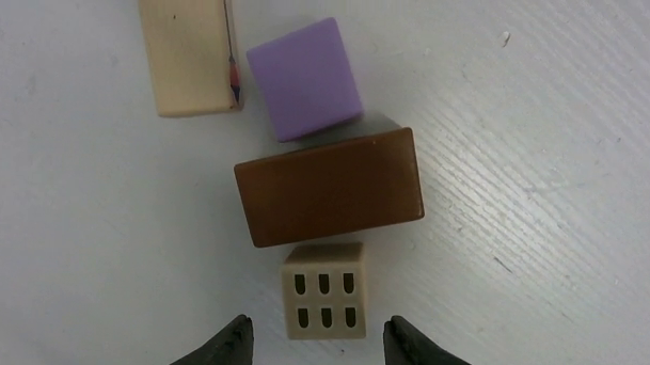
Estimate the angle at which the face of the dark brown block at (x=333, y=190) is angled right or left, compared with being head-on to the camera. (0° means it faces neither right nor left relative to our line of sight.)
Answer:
left by 5°
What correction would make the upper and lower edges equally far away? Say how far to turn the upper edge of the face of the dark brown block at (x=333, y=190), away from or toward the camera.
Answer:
turn it away from the camera by 9°
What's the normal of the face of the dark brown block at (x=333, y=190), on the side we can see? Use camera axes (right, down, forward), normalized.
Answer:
(-0.11, 0.14, -0.98)
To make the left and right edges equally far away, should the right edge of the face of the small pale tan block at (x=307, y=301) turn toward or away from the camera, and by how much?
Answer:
turn it away from the camera by 10°
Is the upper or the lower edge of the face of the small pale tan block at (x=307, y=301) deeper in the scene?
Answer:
the lower edge
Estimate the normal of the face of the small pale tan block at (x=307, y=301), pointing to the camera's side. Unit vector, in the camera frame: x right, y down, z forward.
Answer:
(-0.12, 0.13, -0.98)
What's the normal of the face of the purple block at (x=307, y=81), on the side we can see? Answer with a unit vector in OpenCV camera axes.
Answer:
(-0.08, 0.12, -0.99)
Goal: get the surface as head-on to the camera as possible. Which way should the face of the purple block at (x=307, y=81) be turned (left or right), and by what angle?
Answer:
turn it right by 7°
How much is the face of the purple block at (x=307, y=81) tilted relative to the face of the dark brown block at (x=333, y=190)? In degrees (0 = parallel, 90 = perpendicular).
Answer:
2°
